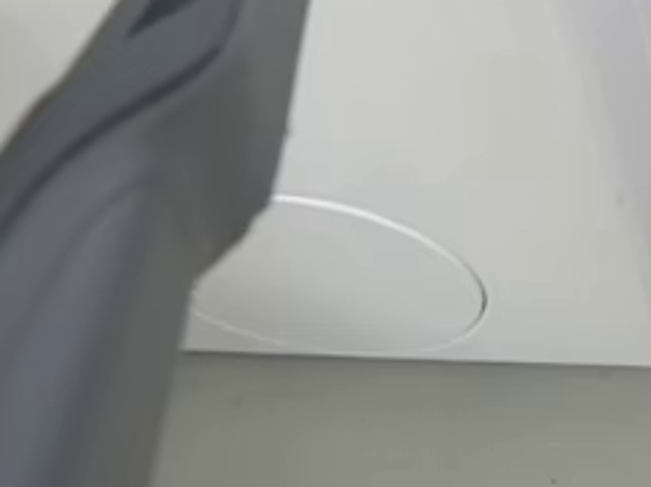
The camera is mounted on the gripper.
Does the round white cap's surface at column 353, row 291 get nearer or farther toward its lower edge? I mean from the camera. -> farther
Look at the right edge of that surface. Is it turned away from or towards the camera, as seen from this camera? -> towards the camera
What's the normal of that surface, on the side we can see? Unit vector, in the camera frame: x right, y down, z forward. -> [-0.21, 0.89, -0.40]
